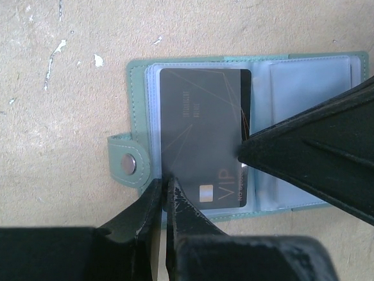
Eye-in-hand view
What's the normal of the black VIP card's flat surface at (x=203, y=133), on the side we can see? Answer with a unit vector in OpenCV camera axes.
[0.13, 0.12, -0.98]
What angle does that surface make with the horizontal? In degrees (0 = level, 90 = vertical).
3°.
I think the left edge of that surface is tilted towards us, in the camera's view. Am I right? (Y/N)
Y
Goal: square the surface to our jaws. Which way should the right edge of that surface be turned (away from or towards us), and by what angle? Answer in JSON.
{"turn": "towards", "degrees": 5}
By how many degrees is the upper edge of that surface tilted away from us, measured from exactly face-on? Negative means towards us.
-6
